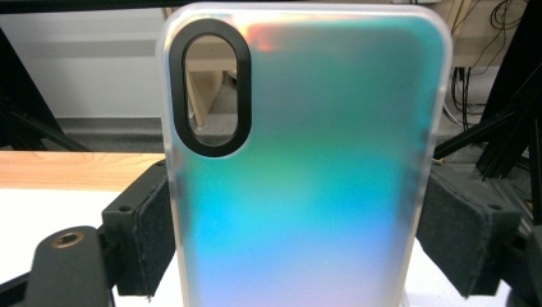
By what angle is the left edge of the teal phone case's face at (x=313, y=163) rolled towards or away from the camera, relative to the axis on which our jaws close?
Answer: Towards by 1 degree
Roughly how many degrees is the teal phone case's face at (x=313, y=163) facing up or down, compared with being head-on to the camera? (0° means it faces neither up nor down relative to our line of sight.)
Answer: Down by 22 degrees
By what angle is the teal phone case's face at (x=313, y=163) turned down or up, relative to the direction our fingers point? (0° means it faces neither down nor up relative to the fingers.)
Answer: Down by 1 degree
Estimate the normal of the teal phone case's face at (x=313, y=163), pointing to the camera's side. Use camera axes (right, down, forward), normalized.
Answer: (0.02, 0.33, -0.94)
